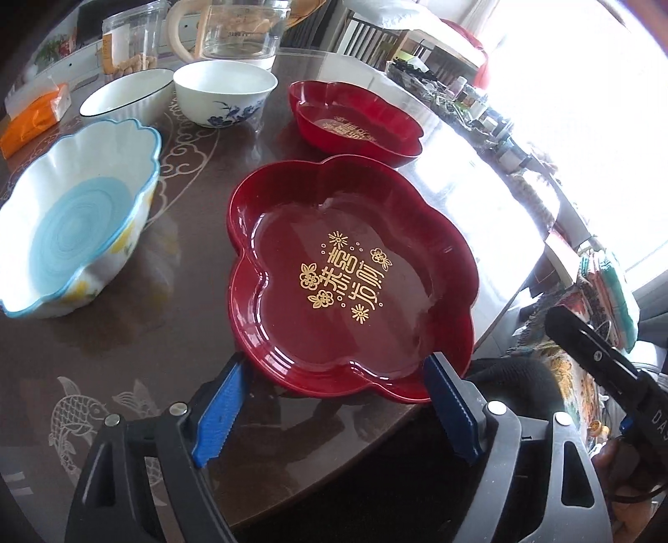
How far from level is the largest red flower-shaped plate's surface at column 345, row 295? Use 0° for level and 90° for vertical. 0°
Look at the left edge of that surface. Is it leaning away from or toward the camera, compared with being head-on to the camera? Toward
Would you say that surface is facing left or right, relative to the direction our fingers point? Right
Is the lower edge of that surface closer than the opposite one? Yep
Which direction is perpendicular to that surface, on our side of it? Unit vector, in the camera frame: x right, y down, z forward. [0.31, -0.46, -0.83]
